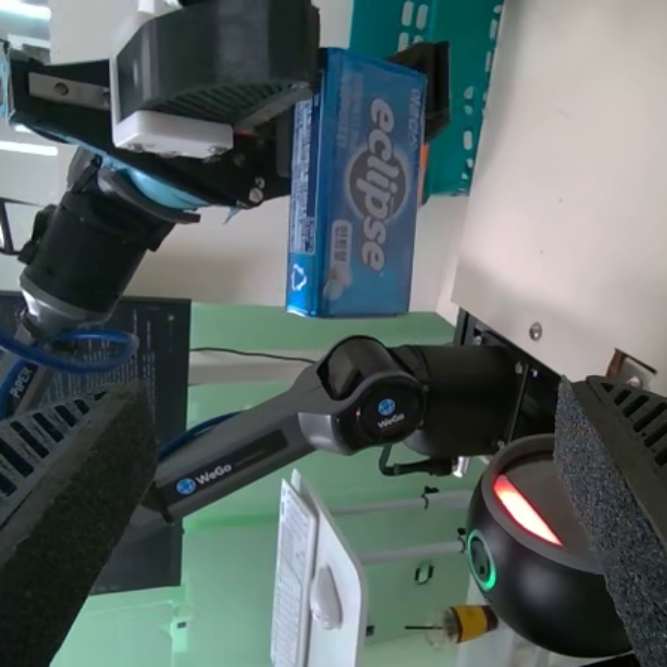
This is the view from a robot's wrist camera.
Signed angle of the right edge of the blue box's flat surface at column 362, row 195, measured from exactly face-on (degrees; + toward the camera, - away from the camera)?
-28

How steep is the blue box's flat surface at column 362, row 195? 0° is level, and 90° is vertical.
82 degrees

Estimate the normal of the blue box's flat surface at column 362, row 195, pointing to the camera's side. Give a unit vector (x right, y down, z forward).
(0.43, 0.17, -0.89)

